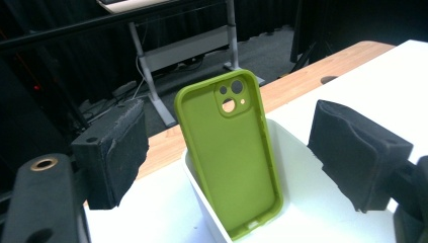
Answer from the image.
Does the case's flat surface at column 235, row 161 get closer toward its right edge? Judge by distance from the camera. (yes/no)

No.

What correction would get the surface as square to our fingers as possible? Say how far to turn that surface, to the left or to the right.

Turn it 21° left.

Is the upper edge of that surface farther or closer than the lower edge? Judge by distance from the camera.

Closer.

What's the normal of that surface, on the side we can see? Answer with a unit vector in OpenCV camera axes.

x=0.36, y=0.16, z=-0.92

